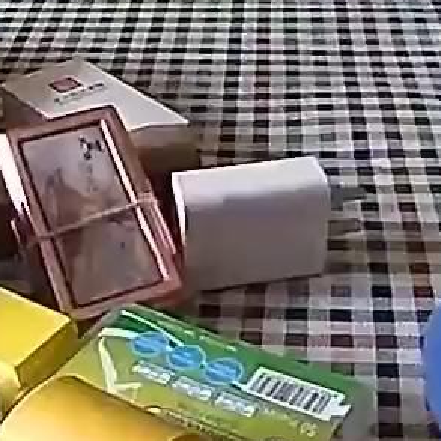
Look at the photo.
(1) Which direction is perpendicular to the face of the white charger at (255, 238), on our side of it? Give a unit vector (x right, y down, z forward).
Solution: (0.24, 0.50, -0.83)
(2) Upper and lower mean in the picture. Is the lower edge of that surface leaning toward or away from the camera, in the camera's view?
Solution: Away
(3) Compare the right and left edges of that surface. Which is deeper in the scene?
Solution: Right
